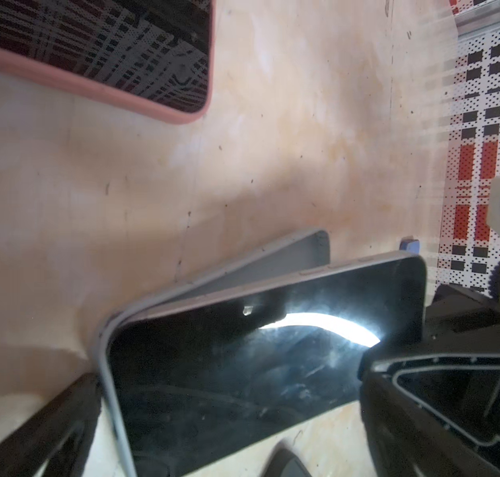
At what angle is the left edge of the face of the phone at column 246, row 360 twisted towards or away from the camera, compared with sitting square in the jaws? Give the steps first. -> Normal (right, down, forward): [0.38, 0.23, -0.89]
Line between the fingertips: [1.00, 0.00, 0.09]
Result: Towards by 18 deg
